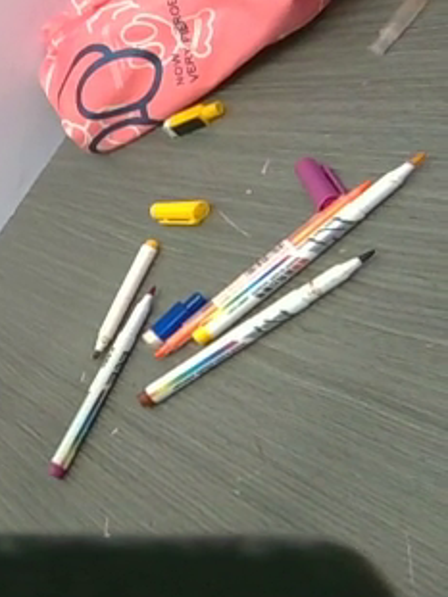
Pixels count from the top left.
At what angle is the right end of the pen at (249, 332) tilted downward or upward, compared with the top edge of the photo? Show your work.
Ends: right (373, 252); left (141, 402)
Result: Up by 33 deg.

